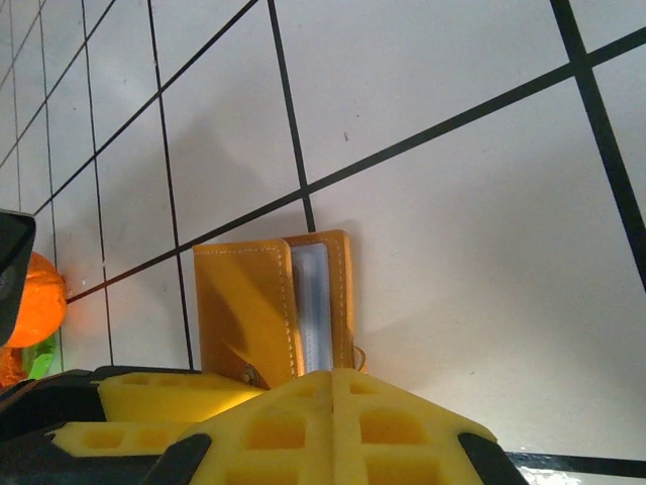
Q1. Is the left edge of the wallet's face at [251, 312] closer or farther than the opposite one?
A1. Farther.

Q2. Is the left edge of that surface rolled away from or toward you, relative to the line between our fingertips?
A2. Away.

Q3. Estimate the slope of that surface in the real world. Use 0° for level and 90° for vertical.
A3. 4 degrees.

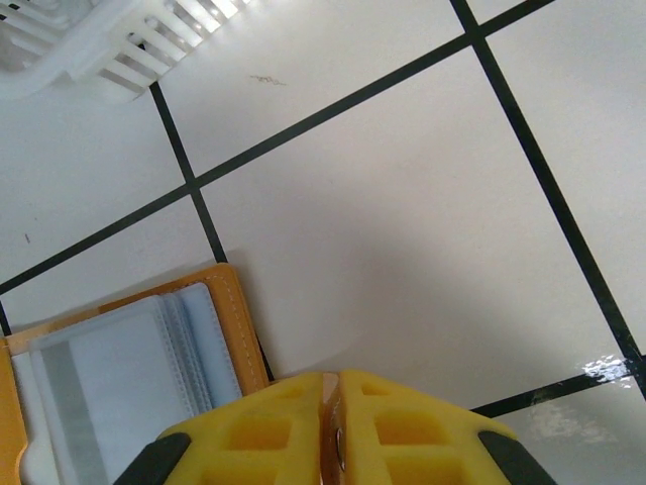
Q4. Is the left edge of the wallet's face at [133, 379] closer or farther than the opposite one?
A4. Farther.

